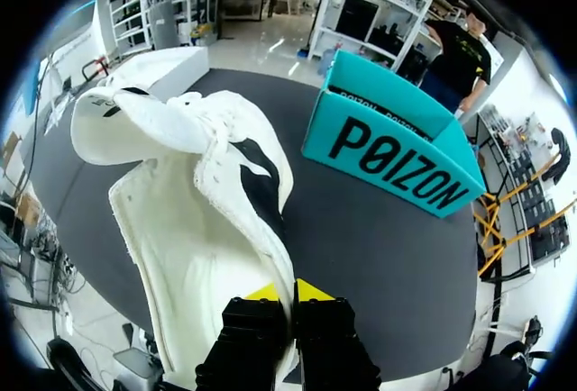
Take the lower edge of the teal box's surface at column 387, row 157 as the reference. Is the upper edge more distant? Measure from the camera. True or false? false
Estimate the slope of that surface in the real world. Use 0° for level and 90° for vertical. 89 degrees
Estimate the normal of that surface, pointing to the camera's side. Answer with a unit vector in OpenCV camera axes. [-0.30, 0.82, -0.50]
